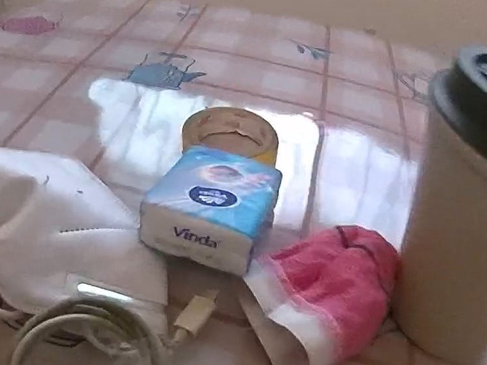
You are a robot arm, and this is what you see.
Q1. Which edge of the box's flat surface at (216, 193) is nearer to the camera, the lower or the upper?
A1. Lower.

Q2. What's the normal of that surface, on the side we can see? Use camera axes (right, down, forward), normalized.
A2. x=0.17, y=-0.84, z=-0.52

